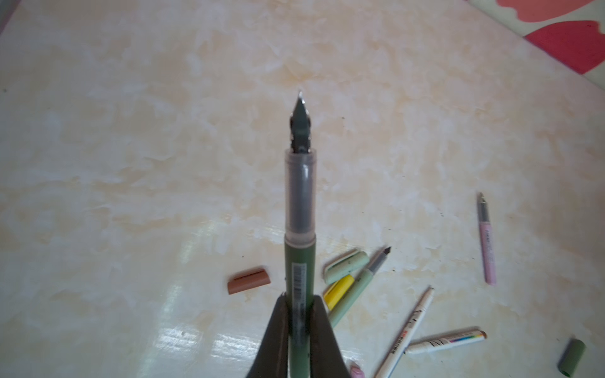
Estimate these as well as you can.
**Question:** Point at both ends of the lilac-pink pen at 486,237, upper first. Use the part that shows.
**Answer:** 481,193 and 491,285

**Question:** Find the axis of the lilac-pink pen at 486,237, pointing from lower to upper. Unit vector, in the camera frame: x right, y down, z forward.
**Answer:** (-0.01, -0.99, 0.10)

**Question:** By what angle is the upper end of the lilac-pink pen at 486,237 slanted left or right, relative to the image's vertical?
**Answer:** left by 6°

